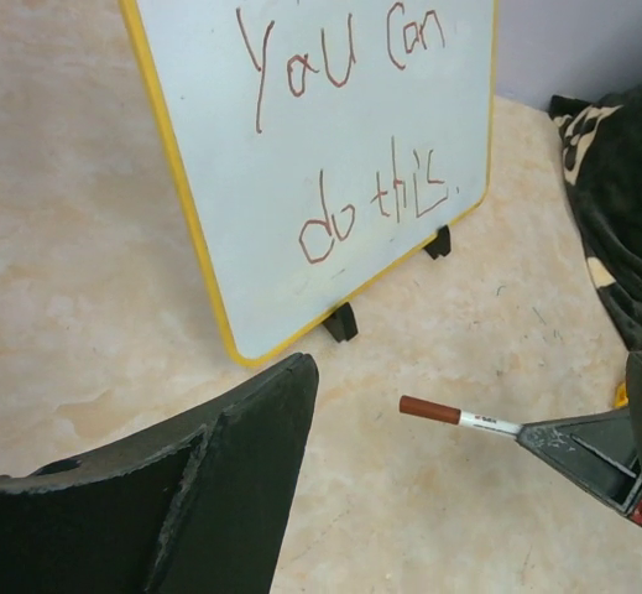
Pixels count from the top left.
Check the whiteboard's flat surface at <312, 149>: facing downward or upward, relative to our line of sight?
downward
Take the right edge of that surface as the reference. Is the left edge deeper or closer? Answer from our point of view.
closer
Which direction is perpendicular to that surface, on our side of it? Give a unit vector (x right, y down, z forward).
[0.73, 0.30, -0.62]
